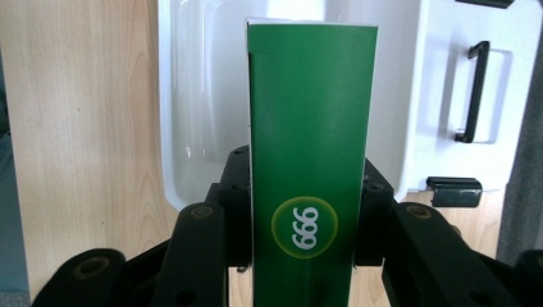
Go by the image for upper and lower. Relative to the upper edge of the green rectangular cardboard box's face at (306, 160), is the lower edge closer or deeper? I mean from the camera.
deeper
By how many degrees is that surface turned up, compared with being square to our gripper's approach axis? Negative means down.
2
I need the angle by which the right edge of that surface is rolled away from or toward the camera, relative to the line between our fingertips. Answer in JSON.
{"direction": "none", "degrees": 0}
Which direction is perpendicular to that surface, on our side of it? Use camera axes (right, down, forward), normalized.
[0.01, 0.28, -0.96]
